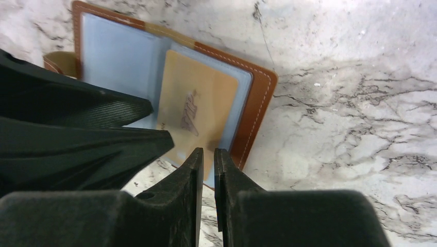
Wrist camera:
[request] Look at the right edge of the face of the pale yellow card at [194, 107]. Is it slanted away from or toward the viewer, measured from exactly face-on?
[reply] toward the viewer
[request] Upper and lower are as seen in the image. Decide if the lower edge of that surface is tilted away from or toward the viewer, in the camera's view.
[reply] away from the viewer
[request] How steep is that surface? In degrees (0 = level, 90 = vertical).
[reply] 9°
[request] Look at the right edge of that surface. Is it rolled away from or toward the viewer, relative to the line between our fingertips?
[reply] toward the viewer
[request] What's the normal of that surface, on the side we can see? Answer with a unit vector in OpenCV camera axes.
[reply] (-0.42, 0.32, -0.85)
